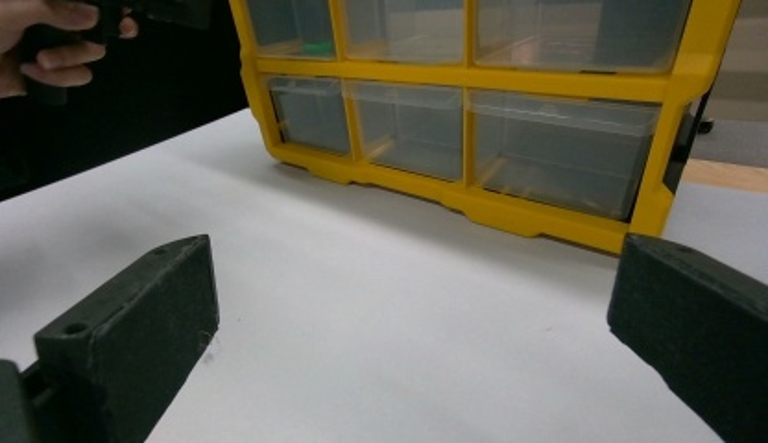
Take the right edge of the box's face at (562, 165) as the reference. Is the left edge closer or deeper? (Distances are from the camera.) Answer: Deeper.
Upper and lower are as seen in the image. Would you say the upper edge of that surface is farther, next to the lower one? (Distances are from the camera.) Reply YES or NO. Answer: NO
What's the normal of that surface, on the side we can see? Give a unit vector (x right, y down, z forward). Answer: (-0.61, 0.49, -0.62)
